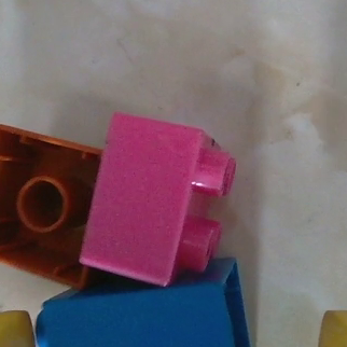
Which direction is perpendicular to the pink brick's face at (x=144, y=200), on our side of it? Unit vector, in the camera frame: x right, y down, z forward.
[-0.22, -0.03, -0.97]
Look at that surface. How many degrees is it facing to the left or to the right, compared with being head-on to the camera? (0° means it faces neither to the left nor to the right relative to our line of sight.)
17 degrees left
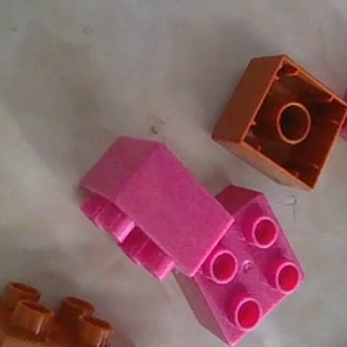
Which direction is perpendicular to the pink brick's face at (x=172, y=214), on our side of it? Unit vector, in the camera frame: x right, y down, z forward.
[0.36, 0.12, -0.92]
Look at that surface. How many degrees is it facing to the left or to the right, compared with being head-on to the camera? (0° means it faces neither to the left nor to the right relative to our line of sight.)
22 degrees right
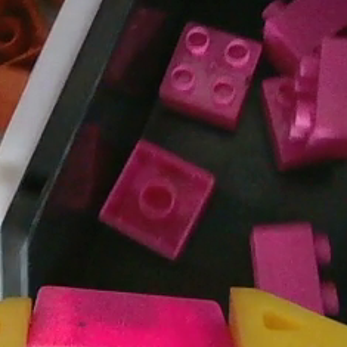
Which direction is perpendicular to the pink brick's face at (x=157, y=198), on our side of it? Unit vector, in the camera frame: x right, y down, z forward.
[-0.06, -0.11, -0.99]
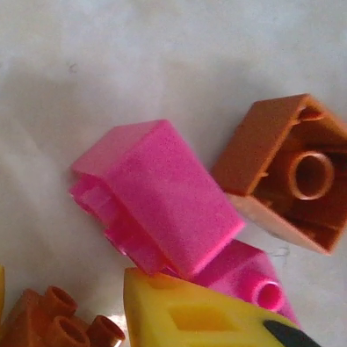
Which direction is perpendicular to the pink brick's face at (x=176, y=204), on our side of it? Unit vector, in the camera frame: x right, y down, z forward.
[0.40, 0.00, -0.91]
